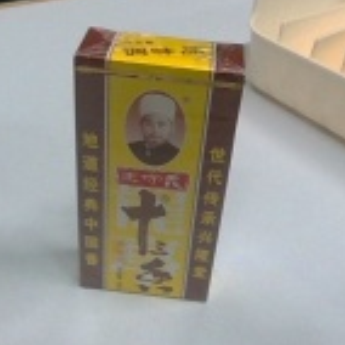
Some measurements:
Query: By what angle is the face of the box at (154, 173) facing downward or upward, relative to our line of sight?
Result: 40 degrees down
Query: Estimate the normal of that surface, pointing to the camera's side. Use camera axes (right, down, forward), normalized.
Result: (-0.10, 0.64, -0.76)
